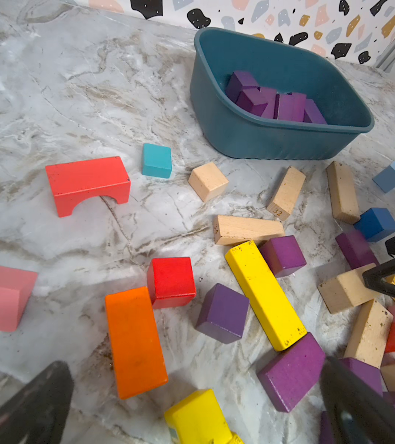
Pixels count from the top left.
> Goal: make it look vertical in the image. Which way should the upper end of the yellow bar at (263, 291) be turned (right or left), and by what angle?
Turn it 28° right
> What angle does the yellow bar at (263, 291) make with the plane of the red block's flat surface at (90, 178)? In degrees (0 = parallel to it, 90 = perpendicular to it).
3°
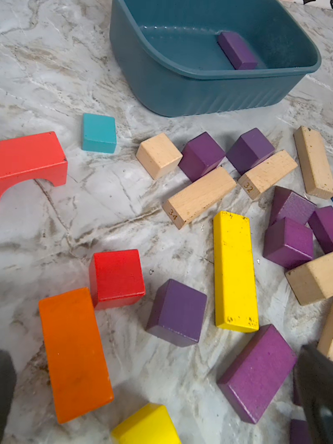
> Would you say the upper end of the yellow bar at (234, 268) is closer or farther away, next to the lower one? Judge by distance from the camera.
Farther away
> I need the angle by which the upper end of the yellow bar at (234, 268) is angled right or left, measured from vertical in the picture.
4° left
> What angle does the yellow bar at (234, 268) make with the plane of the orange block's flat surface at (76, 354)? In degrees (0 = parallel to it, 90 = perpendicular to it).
4°
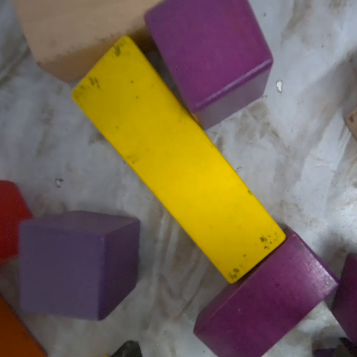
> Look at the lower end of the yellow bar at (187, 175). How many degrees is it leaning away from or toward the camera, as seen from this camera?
8° toward
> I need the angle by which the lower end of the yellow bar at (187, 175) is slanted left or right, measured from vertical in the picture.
38° right
